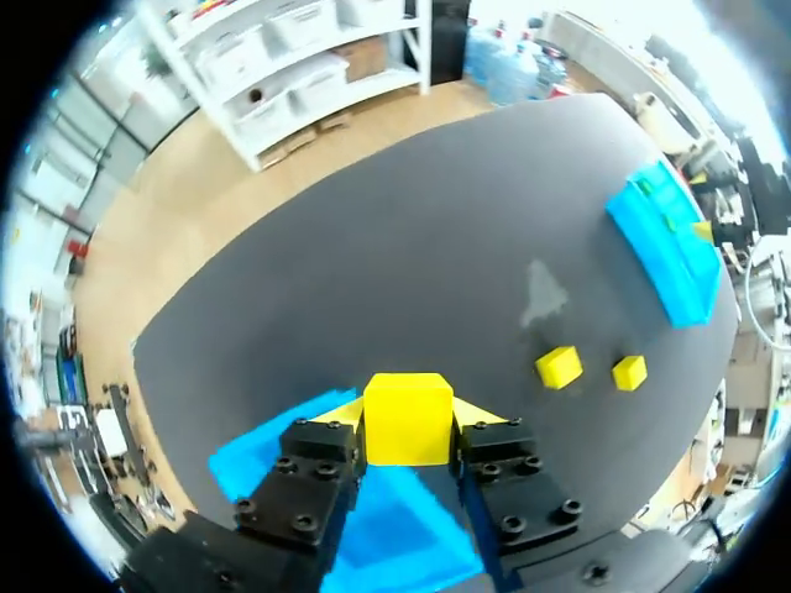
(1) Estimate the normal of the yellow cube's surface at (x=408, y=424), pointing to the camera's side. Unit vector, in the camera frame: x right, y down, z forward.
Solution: [-0.05, -0.13, -0.99]
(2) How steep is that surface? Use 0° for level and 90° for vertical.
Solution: 5 degrees.
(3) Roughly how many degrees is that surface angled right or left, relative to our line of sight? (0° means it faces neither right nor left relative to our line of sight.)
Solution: 0 degrees.
